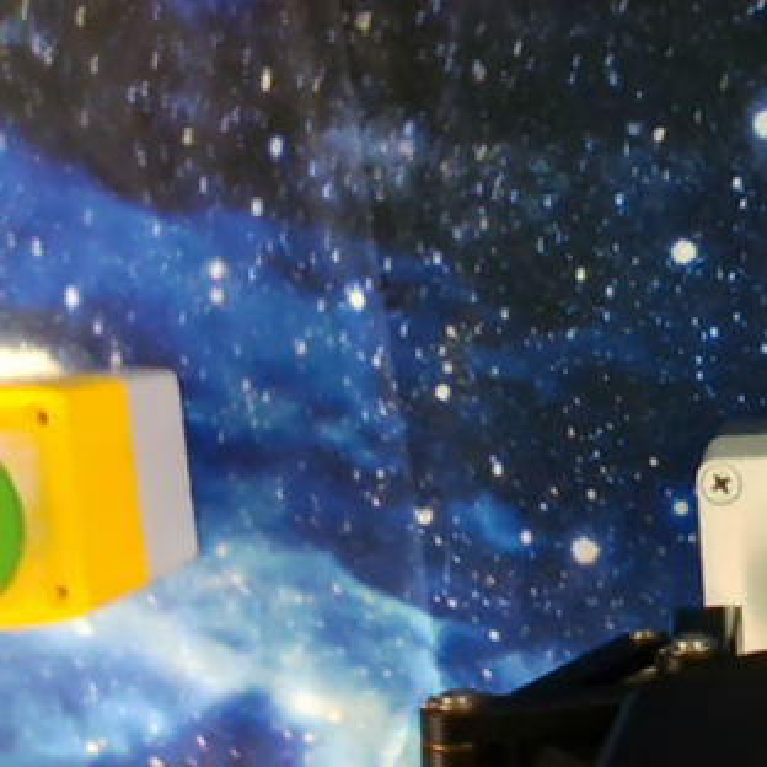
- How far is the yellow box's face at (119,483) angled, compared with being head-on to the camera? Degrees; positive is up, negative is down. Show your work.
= Normal (right, down, forward): x=0.93, y=-0.07, z=-0.37
Result: 4
